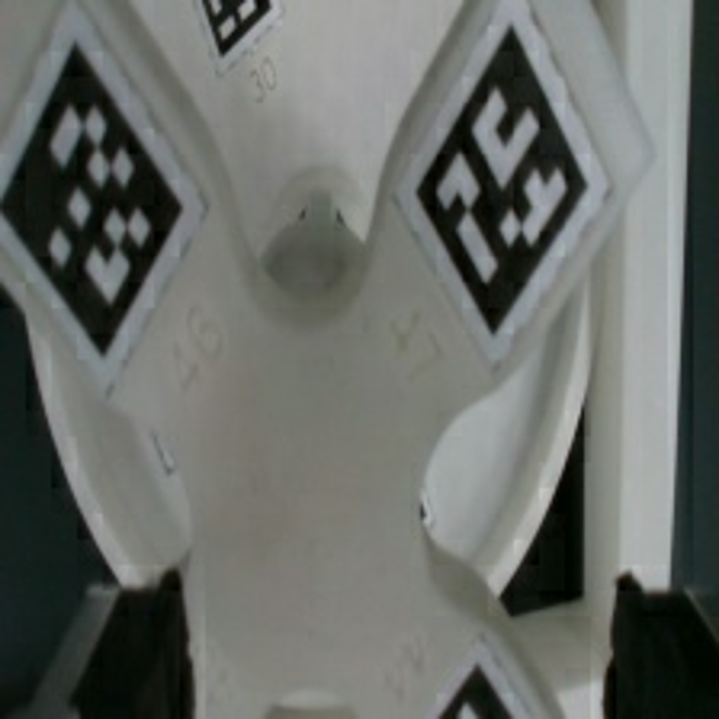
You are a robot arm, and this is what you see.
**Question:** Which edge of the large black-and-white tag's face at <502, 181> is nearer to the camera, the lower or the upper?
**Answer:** Upper

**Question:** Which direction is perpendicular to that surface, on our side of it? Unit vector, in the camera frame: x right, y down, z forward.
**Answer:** x=0.04, y=0.32, z=-0.95

